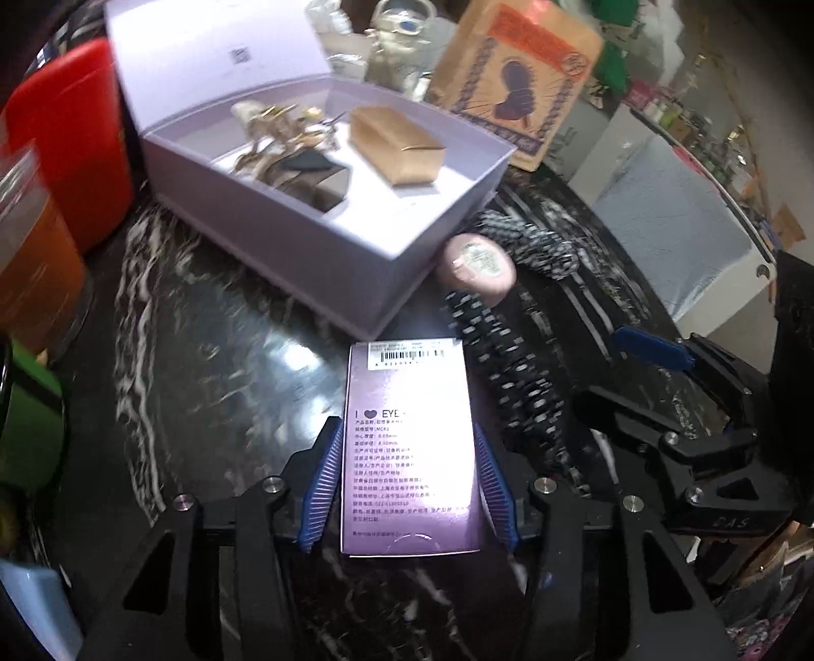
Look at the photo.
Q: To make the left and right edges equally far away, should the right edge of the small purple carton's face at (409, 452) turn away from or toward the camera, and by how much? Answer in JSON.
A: {"turn": "toward", "degrees": 3}
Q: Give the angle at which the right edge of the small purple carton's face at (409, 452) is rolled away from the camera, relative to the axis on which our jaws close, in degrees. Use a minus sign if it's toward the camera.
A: 1
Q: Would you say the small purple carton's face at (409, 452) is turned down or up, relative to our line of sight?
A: up
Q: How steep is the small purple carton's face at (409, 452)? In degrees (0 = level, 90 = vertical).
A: 13°
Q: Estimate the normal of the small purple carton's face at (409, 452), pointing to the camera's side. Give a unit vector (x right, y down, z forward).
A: x=0.04, y=-0.58, z=-0.82
